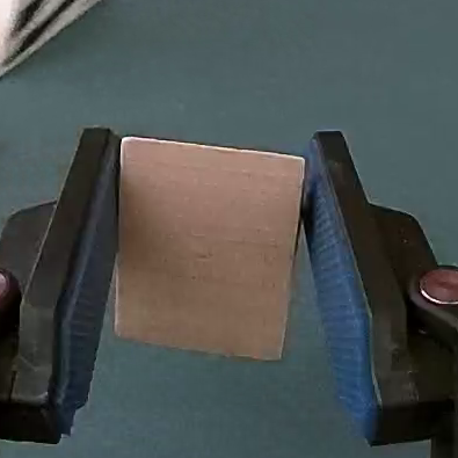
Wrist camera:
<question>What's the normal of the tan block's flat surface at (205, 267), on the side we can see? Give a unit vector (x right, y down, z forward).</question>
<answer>x=-0.15, y=0.43, z=-0.89</answer>
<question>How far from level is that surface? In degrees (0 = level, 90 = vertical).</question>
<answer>52°</answer>
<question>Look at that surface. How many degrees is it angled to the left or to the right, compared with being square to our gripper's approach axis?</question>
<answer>11° left</answer>
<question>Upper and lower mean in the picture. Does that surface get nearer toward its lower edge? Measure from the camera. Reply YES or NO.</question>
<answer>NO</answer>
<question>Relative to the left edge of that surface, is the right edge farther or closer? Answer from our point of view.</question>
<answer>closer</answer>
